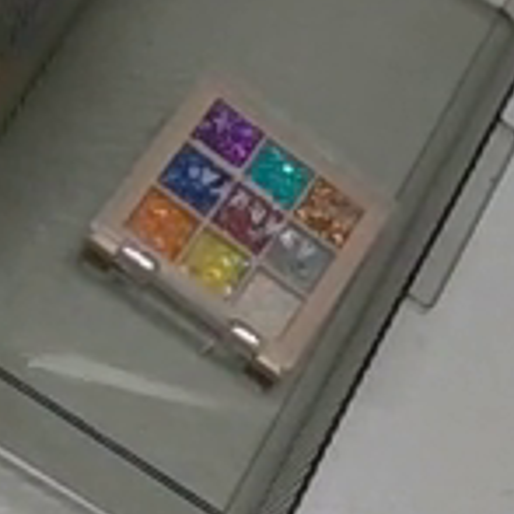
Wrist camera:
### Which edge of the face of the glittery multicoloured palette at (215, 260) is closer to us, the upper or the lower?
the lower edge

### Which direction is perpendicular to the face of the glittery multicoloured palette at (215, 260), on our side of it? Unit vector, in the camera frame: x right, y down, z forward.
(0.35, -0.39, -0.85)

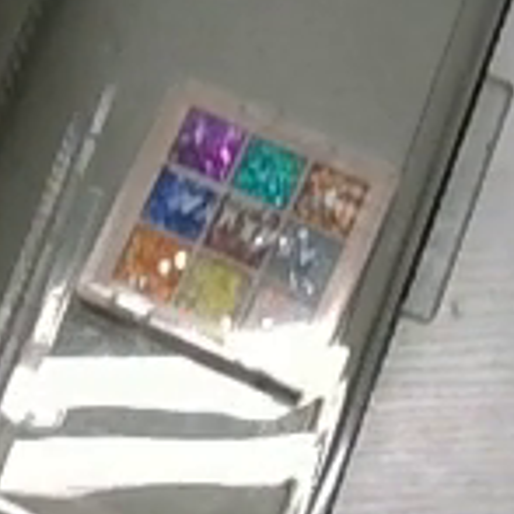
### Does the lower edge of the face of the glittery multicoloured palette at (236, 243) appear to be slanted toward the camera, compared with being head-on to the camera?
yes

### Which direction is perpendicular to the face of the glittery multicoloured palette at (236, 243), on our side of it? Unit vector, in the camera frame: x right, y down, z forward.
(0.09, -0.25, -0.96)

